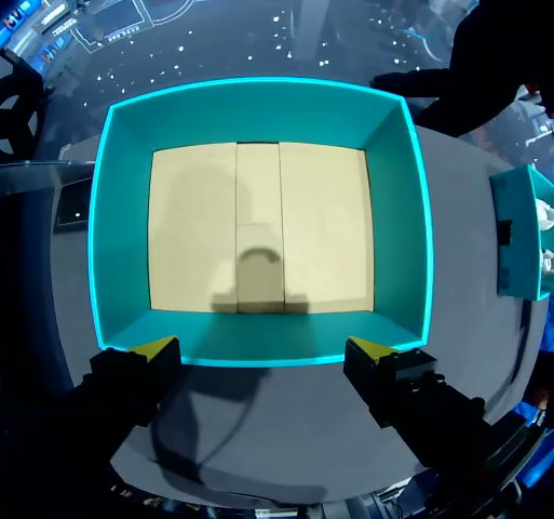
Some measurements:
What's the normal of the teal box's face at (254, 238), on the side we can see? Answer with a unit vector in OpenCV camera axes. x=0.06, y=0.03, z=-1.00
